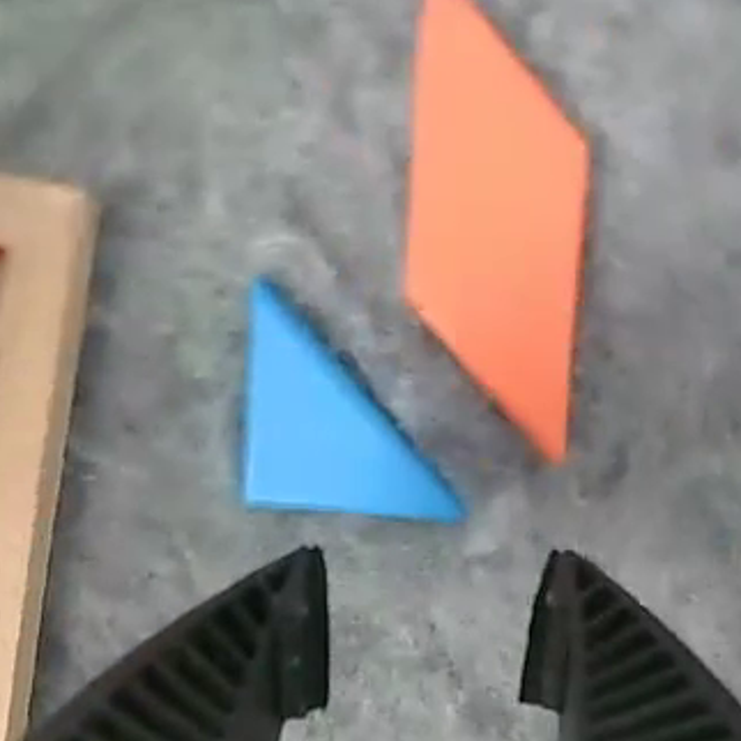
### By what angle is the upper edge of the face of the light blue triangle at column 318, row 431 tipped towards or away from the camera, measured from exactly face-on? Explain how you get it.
Normal (right, down, forward): (-0.01, 0.06, -1.00)
Result: Towards by 7 deg

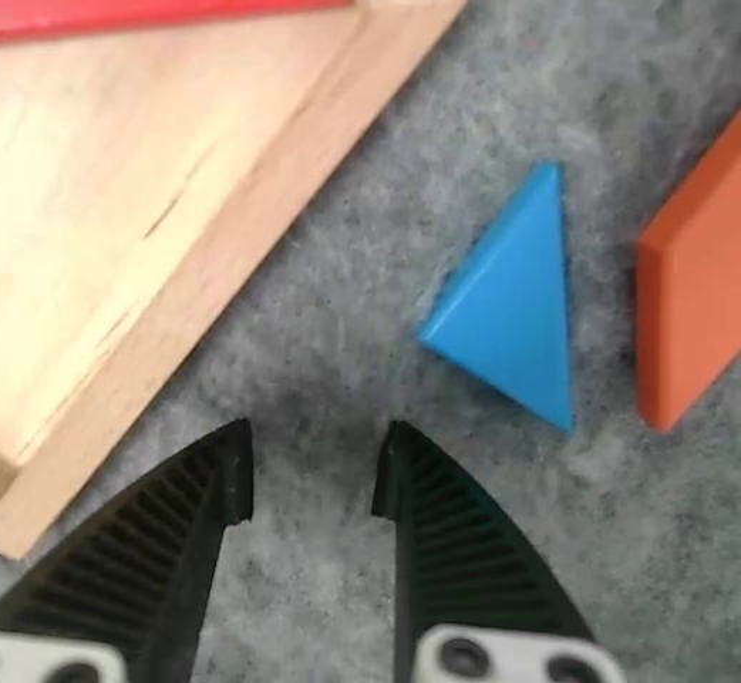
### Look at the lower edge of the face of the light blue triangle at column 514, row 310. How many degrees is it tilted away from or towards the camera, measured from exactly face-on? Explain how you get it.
Normal (right, down, forward): (0.13, 0.35, -0.93)
Result: Away by 19 deg

